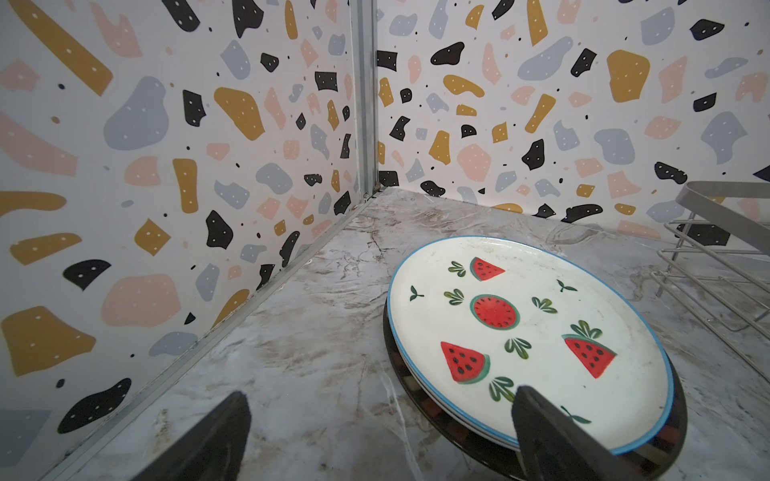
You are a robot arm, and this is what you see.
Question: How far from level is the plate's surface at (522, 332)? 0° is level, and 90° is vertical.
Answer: 2 degrees

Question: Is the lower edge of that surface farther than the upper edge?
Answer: no

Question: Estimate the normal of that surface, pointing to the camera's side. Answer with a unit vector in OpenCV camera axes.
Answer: [0.03, -0.84, -0.54]

